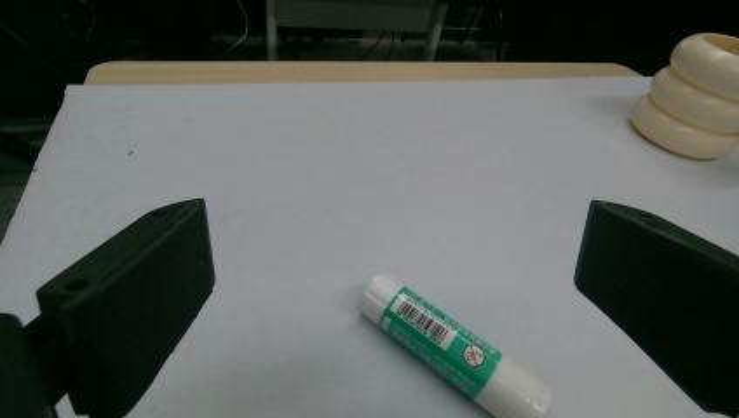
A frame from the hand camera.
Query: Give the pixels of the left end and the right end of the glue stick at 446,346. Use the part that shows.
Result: 365,289 and 543,415
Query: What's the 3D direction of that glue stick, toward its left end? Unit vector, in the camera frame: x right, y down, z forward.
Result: (-0.80, -0.51, 0.32)
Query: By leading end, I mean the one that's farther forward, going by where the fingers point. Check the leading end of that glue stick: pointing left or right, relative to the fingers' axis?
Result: left
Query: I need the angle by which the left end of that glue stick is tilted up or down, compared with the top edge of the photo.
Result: up by 35°
